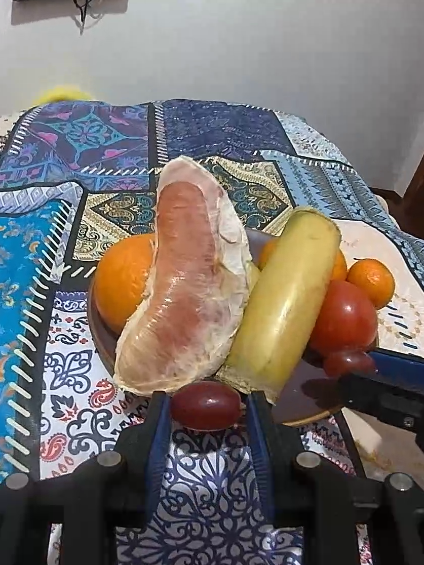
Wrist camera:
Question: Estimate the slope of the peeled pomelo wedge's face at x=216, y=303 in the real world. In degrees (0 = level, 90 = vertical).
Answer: 43°

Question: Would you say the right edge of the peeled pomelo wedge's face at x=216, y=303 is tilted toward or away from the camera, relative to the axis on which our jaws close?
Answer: away

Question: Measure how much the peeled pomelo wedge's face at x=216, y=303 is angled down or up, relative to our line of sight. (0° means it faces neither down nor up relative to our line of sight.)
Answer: 4° down

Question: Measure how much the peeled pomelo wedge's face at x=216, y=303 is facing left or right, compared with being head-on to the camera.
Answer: 15° right

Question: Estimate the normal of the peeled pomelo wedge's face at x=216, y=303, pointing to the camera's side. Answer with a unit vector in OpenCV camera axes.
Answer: [0.24, 0.00, -0.97]

